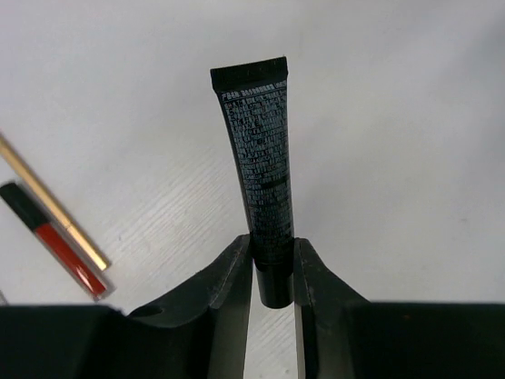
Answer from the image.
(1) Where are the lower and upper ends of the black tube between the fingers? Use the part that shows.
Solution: [278, 307] and [251, 60]
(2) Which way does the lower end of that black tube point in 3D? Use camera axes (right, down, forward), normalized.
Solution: (0.11, 0.90, 0.42)
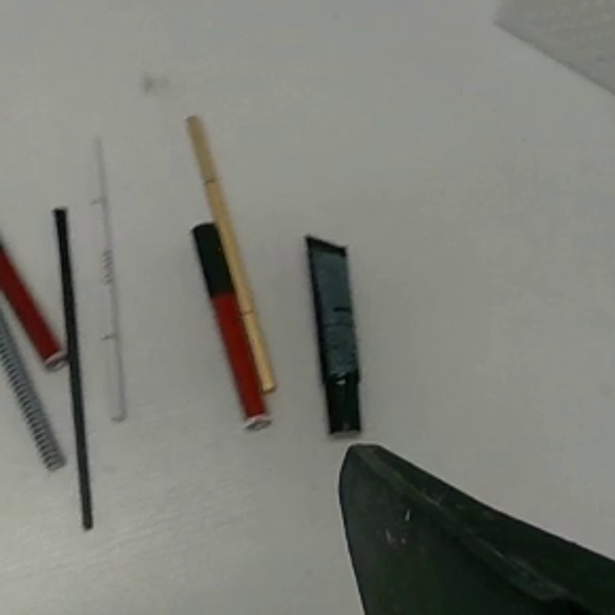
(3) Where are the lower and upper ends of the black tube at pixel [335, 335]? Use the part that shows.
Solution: [347, 435] and [323, 234]
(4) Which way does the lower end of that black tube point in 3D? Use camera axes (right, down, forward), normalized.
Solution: (0.11, 0.94, -0.32)
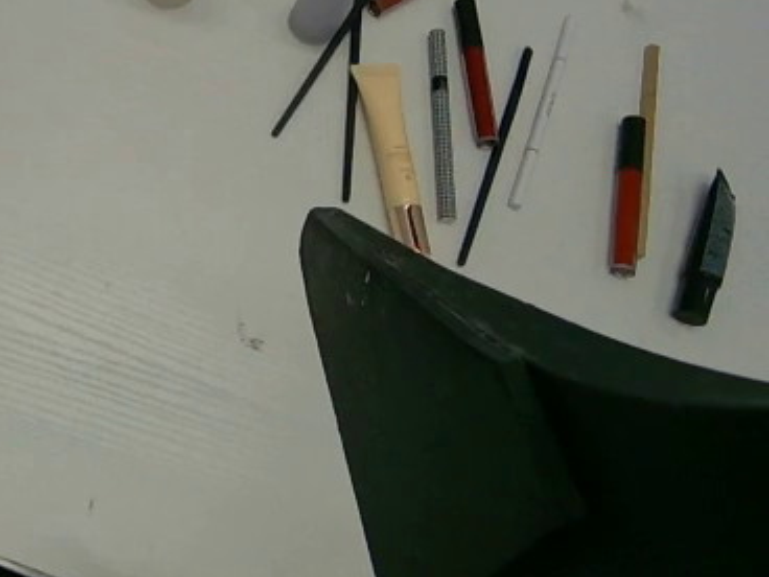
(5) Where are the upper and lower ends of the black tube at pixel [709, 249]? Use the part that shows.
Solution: [729, 172] and [689, 325]
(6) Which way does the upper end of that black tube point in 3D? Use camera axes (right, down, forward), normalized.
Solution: (0.38, -0.85, 0.38)
